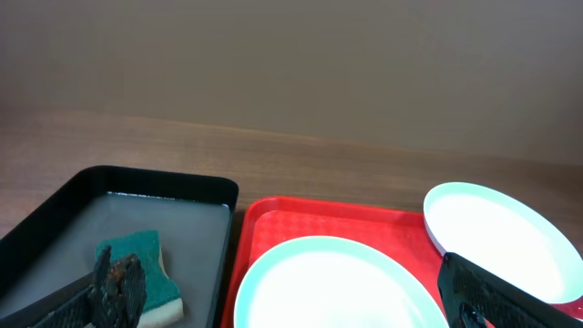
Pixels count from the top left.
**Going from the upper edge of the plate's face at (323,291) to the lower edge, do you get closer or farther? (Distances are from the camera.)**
closer

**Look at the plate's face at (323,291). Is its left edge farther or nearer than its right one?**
nearer

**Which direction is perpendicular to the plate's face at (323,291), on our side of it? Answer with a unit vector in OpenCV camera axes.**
[0.16, -0.84, -0.52]

